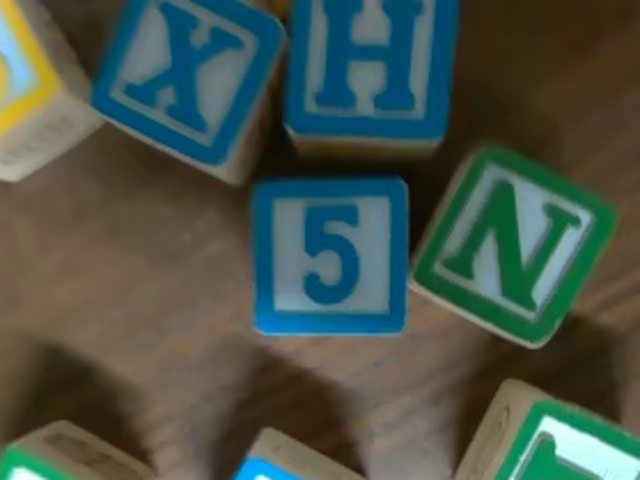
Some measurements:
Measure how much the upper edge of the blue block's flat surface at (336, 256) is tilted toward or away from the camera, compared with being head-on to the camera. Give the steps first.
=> Normal (right, down, forward): (-0.04, -0.06, -1.00)
Result: away from the camera by 2°
